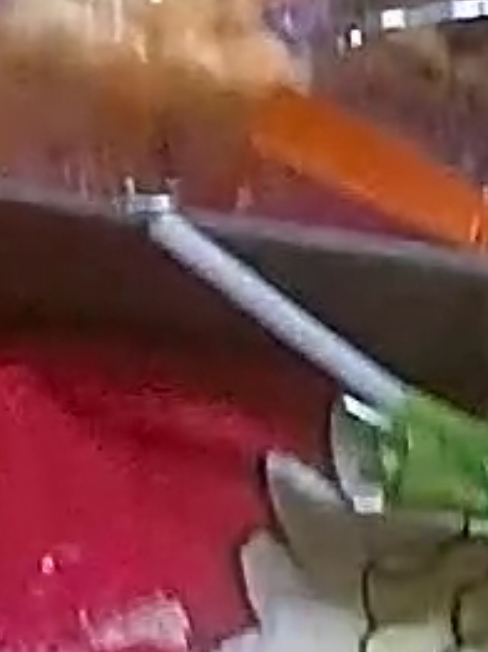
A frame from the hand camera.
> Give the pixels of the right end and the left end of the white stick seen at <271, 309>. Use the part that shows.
<402, 408> and <140, 210>
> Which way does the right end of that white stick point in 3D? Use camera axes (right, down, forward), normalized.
x=0.79, y=0.59, z=0.20
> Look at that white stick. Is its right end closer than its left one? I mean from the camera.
no
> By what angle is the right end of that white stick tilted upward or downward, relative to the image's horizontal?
37° down
